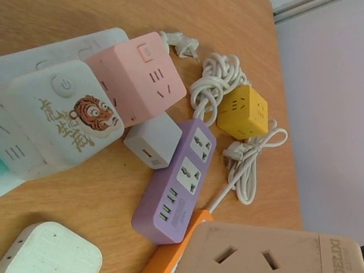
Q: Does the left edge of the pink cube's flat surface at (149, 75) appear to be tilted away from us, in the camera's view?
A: No
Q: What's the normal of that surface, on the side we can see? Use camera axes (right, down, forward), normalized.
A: (0.76, -0.18, -0.63)
